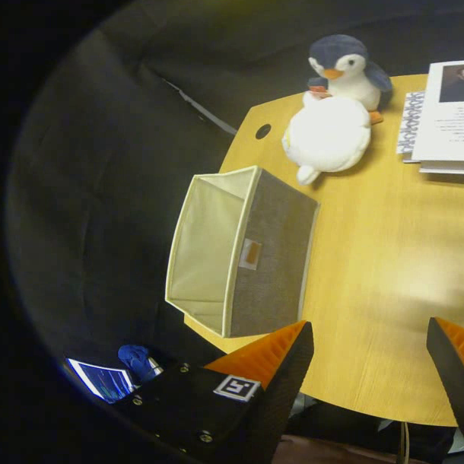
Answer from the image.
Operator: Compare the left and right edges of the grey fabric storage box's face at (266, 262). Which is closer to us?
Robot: Left
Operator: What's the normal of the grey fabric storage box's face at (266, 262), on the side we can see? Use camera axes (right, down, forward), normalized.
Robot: [0.63, 0.05, -0.78]
